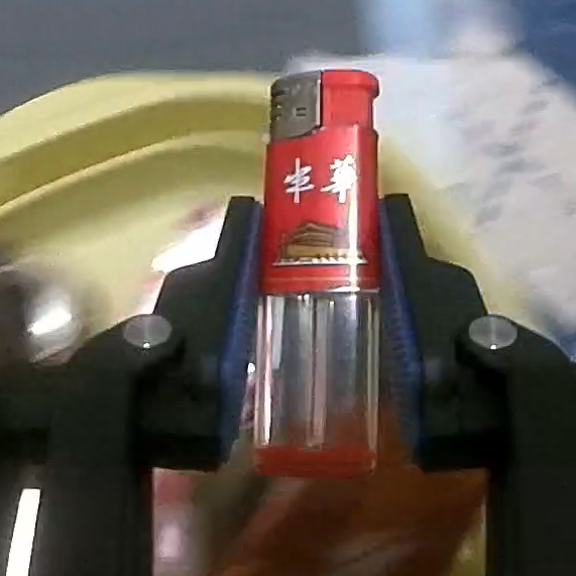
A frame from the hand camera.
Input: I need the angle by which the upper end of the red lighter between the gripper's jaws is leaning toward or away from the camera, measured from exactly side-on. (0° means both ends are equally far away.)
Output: 4° away.
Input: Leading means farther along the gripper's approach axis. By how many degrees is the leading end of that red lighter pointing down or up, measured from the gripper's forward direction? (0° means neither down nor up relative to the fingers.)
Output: 52° up.
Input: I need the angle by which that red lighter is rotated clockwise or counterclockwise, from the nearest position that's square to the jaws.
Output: 2° clockwise.
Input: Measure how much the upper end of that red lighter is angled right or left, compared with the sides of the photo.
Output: 2° right.
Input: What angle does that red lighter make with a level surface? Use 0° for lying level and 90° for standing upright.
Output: 12°.
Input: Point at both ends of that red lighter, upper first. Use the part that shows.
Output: 324,69 and 310,476
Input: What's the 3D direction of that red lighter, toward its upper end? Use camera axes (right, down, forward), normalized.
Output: (0.04, -1.00, 0.04)
